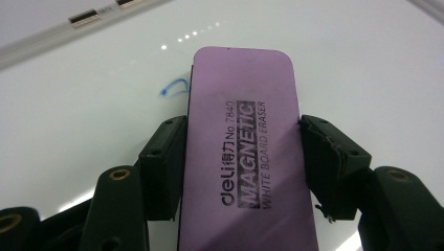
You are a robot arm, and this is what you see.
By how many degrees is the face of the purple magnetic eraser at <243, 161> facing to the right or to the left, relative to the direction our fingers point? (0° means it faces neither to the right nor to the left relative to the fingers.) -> 4 deg right.
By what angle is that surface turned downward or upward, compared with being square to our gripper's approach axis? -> 42 deg up.
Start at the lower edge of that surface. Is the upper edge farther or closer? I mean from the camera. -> Farther.
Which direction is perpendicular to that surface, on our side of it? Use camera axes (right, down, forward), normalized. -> x=0.06, y=-0.40, z=-0.91
